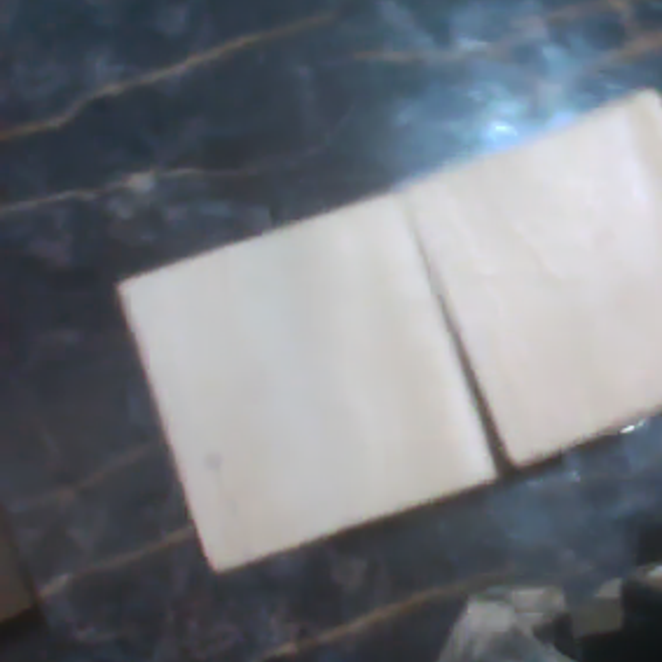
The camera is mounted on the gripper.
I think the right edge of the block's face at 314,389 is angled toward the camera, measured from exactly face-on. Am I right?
Yep
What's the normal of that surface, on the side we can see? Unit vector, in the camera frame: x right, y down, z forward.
[-0.33, -0.03, -0.94]
